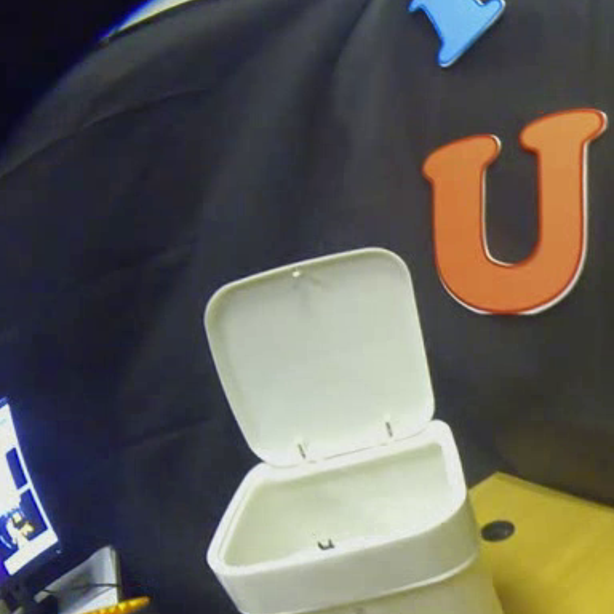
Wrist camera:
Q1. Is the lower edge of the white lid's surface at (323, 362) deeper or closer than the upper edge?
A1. deeper

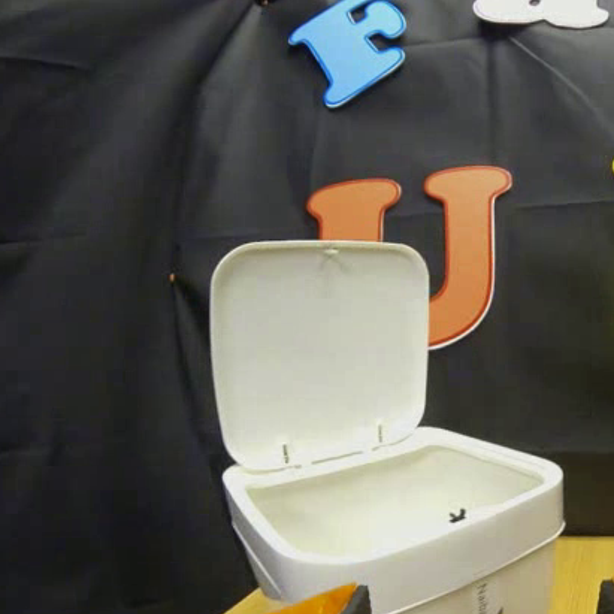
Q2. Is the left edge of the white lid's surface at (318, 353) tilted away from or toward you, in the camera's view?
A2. toward me

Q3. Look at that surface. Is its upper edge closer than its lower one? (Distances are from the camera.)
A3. yes

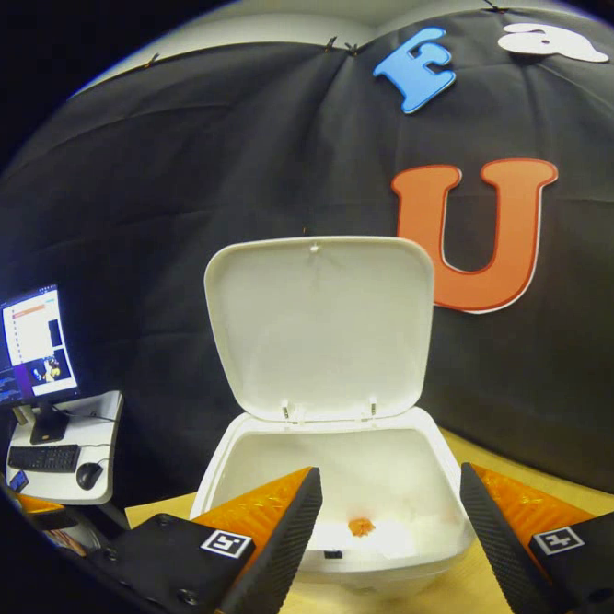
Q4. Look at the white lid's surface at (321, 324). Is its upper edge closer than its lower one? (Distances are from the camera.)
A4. yes

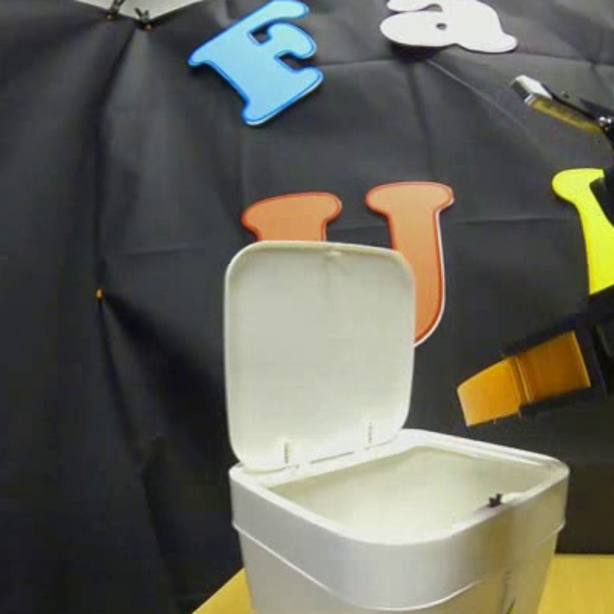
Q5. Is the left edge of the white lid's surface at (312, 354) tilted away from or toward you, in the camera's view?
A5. toward me

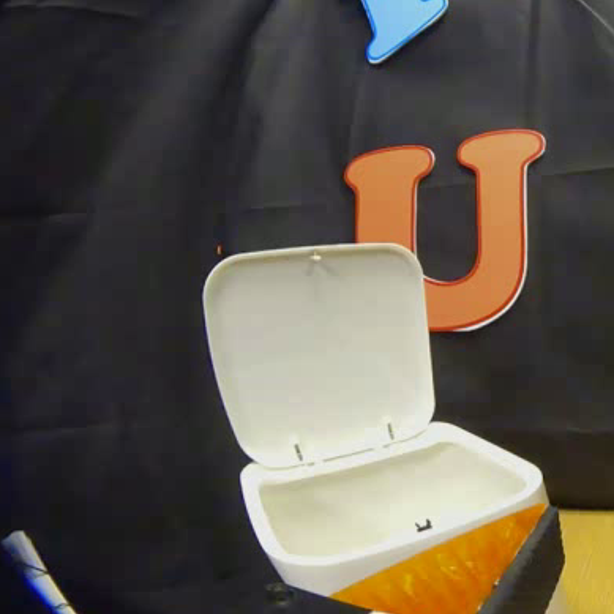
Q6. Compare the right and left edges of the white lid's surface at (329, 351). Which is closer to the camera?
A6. the left edge

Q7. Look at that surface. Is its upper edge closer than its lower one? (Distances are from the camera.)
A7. yes

